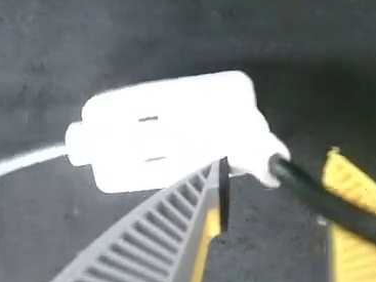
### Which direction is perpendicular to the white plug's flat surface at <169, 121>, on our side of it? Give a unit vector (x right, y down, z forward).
[-0.20, -0.07, -0.98]

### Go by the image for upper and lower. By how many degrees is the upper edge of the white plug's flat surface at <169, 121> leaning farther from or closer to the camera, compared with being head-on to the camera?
Farther by 7 degrees

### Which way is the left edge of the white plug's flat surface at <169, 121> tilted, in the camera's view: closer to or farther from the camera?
Farther

